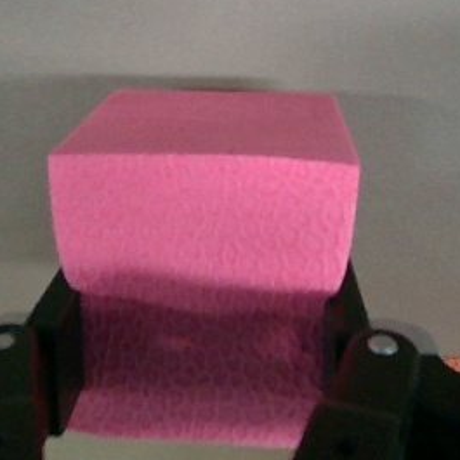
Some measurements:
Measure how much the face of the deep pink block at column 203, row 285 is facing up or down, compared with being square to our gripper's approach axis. 6° down.
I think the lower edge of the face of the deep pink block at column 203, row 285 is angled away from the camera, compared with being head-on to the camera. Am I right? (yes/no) Yes.
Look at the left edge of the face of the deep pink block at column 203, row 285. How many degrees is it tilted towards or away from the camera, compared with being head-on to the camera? 7° away.
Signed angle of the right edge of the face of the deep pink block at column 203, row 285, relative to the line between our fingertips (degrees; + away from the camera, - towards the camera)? -2
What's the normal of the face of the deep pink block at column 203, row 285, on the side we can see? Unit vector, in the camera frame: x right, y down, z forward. x=-0.07, y=0.43, z=-0.90
